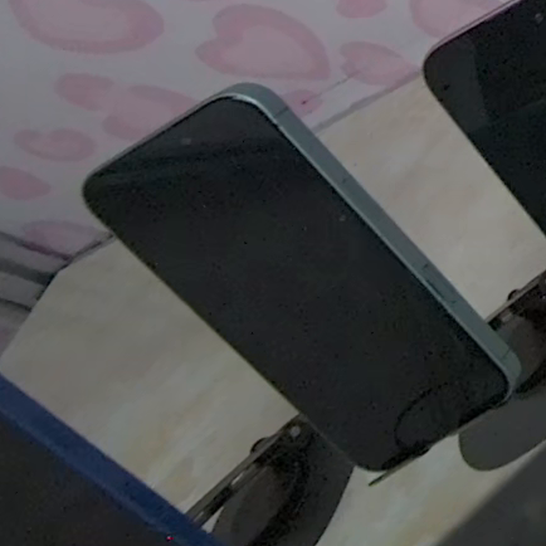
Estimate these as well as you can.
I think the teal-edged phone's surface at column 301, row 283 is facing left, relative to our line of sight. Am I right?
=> yes
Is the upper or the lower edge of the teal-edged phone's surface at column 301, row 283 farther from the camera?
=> the lower edge
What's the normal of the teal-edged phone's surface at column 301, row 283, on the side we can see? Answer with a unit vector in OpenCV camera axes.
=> x=-0.52, y=0.54, z=-0.66
